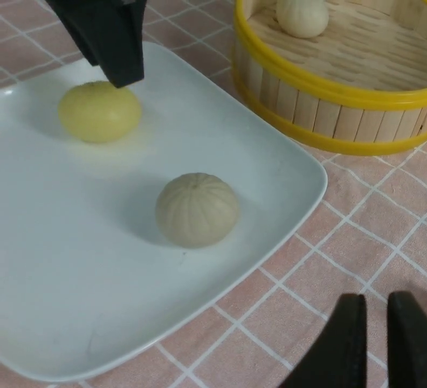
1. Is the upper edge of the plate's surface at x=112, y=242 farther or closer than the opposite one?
Farther.
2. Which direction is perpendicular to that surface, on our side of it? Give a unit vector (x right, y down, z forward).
(-0.01, -0.65, -0.76)
